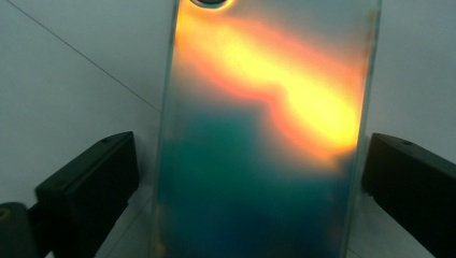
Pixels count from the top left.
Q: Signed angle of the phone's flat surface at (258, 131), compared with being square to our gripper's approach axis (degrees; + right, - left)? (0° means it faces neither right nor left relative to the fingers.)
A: -3
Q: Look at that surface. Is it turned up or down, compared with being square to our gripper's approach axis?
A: Up
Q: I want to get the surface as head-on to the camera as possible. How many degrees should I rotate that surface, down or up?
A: Turn it 2 deg up
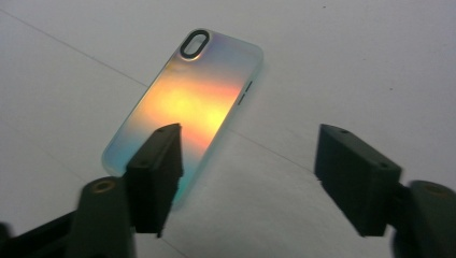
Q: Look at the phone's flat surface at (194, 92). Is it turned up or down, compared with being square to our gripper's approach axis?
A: Up
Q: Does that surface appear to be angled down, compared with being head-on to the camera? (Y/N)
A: N
